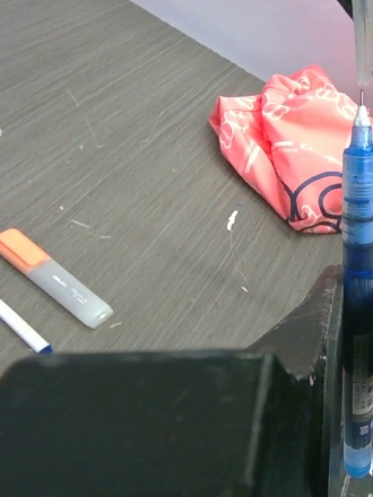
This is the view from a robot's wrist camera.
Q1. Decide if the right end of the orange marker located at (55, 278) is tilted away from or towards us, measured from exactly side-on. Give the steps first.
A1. Ends: right (103, 321); left (2, 232)
Axis, left to right (right, down, forward): (0.70, 0.67, -0.25)
Result: towards

